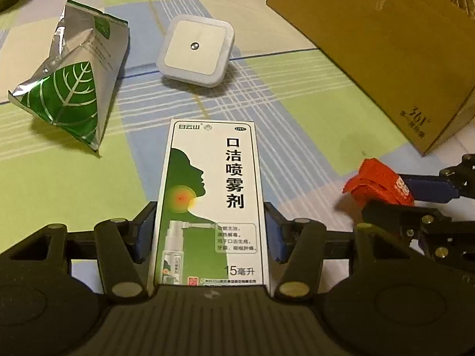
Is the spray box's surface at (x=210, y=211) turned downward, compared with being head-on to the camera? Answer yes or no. No
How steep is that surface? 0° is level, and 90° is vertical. 6°
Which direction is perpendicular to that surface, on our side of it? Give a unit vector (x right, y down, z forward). [0.09, -0.57, -0.82]
